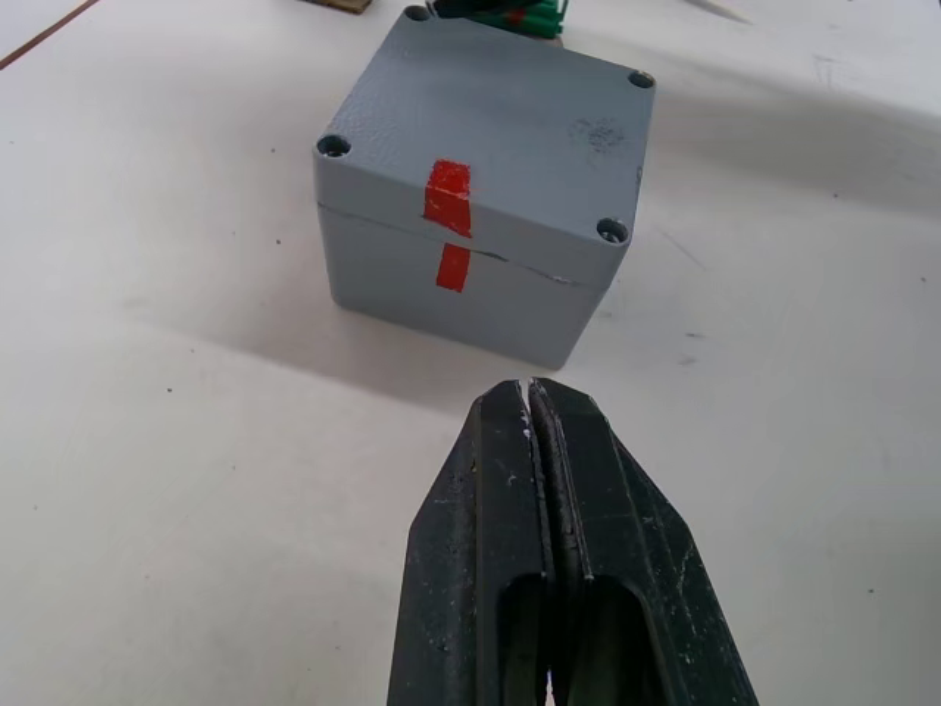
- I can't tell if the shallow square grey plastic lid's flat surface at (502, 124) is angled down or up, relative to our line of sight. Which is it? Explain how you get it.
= Normal (right, down, forward): x=0.14, y=-0.53, z=-0.84
Result: Up.
